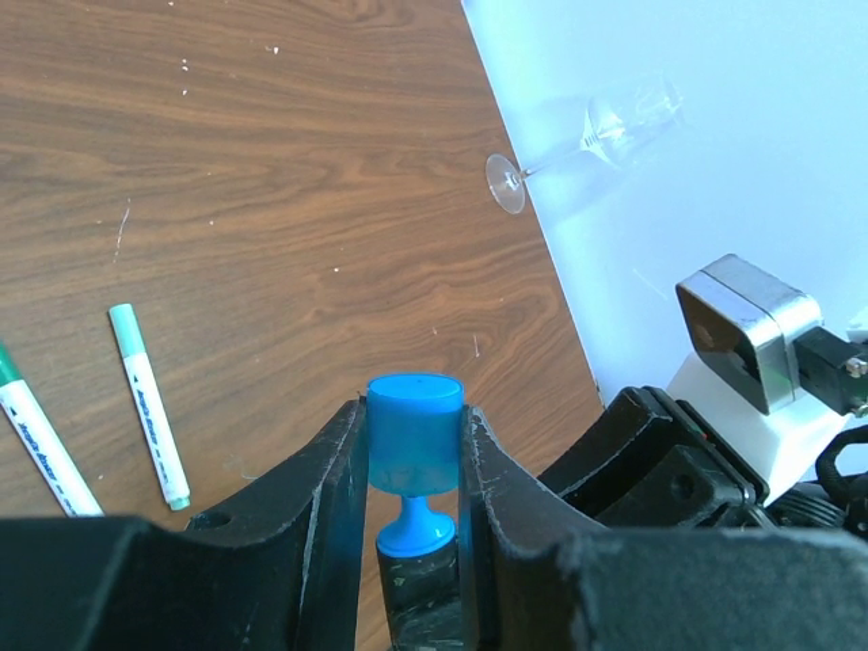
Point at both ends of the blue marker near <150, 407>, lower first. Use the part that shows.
<181, 509> and <120, 304>
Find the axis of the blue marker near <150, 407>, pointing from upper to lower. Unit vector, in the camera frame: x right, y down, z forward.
x=0.29, y=0.96, z=-0.02
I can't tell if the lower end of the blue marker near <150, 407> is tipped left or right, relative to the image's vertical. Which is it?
Right.
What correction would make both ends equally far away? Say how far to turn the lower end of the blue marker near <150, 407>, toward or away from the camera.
Turn it away from the camera by 1 degree.
